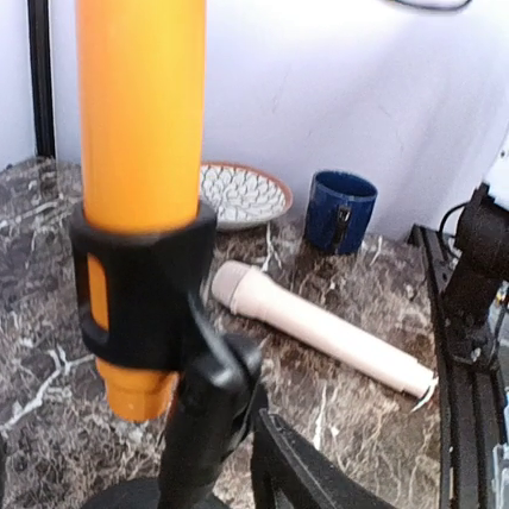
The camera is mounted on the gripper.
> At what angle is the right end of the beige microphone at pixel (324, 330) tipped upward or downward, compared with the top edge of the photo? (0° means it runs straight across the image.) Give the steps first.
Ends: right (431, 389); left (217, 272)
Result: downward by 29°
